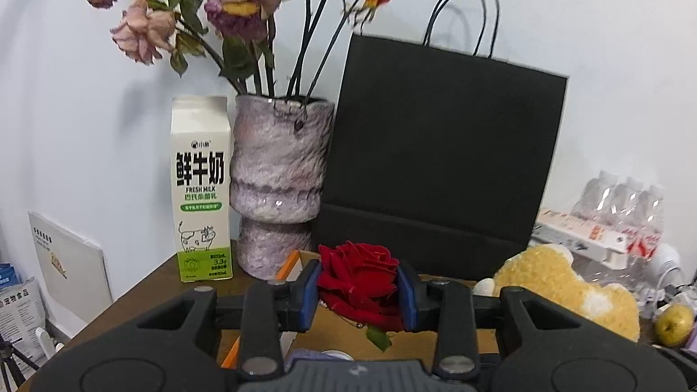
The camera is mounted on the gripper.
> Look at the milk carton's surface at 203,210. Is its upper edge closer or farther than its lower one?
Closer.
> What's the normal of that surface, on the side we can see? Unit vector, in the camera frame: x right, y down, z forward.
[0.46, 0.33, -0.83]
